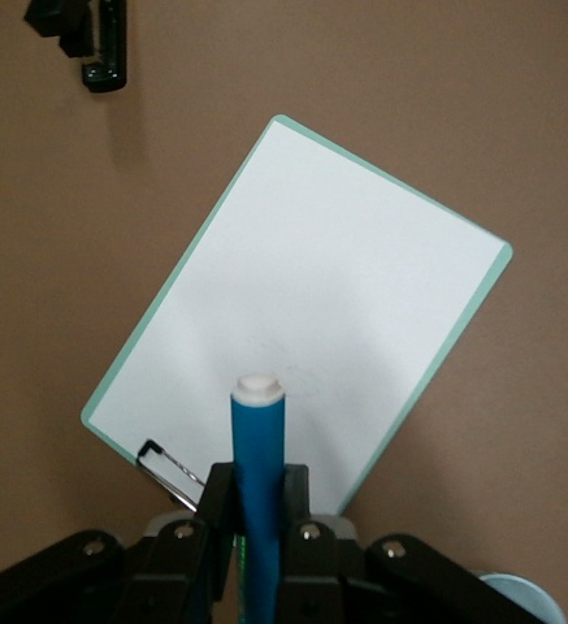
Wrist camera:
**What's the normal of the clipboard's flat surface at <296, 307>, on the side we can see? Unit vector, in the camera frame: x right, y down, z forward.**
(-0.21, -0.11, -0.97)

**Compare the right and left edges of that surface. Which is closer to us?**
right

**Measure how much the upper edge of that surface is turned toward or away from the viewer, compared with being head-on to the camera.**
away by 7°

